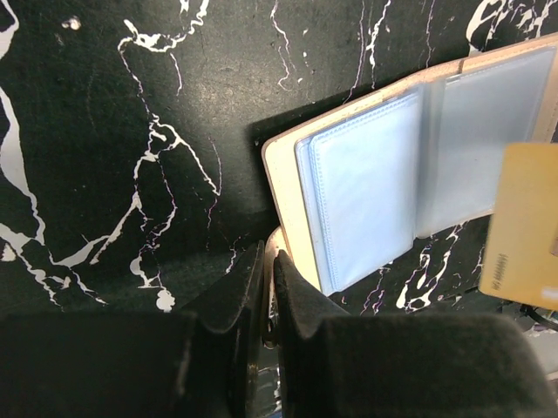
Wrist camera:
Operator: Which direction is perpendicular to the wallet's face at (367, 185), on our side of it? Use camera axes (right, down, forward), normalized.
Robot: x=0.45, y=0.44, z=-0.78
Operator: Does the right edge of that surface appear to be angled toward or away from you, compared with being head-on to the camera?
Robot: away
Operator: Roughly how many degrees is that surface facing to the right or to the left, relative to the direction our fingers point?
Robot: 28 degrees right
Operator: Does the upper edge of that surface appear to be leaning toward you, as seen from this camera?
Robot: yes
